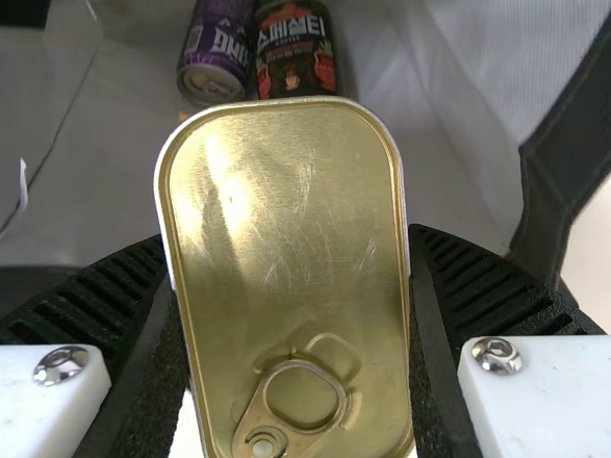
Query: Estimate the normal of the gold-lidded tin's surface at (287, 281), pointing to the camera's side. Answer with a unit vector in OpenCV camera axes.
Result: [0.04, 0.12, -0.99]
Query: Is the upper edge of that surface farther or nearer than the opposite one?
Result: nearer
